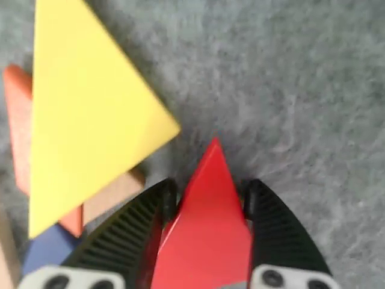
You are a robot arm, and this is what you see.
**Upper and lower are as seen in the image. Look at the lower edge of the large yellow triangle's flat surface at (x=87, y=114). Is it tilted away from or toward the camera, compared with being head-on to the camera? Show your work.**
Normal (right, down, forward): [0.13, 0.31, -0.94]
Result: Away.

